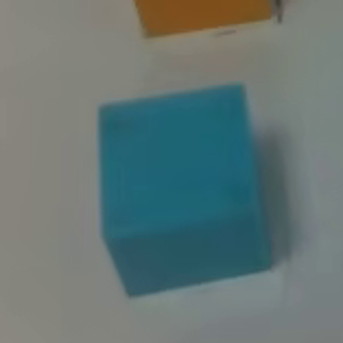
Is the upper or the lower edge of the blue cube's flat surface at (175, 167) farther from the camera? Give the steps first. Normal (right, down, forward): (-0.11, -0.48, -0.87)
Result: upper
